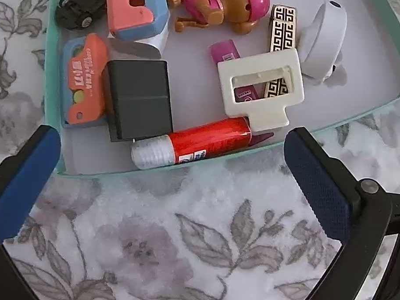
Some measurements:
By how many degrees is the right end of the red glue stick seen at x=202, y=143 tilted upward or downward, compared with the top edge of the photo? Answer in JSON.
{"direction": "up", "degrees": 13}
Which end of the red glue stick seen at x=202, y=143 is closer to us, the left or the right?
left
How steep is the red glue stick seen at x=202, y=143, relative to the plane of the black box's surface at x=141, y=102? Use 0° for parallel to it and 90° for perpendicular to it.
18 deg
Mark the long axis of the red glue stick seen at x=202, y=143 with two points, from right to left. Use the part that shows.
x=271, y=124 and x=131, y=157
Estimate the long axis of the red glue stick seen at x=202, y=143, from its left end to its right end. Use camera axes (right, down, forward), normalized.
x=0.95, y=-0.23, z=0.20
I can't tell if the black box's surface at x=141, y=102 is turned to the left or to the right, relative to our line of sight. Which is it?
right
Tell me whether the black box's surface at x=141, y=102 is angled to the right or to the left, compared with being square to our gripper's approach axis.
right
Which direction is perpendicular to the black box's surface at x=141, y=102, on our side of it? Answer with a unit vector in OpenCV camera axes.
x=0.51, y=0.02, z=-0.86
